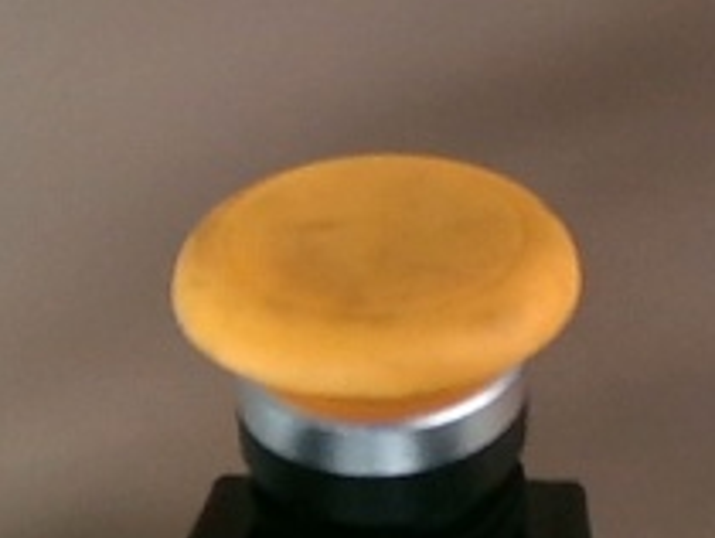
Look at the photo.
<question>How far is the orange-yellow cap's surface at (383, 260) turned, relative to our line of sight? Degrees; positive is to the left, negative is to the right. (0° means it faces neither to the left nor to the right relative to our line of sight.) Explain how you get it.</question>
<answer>Normal (right, down, forward): (-0.04, -0.74, -0.67)
Result: 3</answer>
